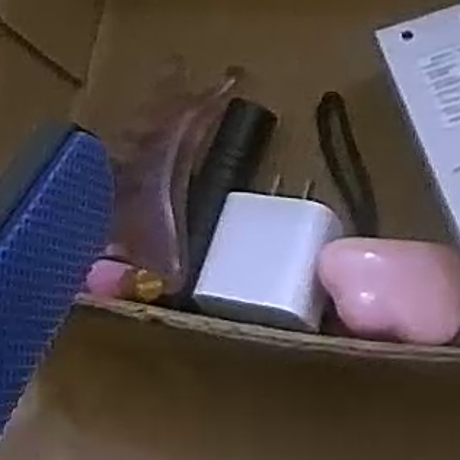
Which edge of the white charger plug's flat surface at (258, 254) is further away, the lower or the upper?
The upper edge
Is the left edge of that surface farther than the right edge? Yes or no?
Yes
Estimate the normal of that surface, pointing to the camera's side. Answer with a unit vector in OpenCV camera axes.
(-0.33, -0.46, -0.83)
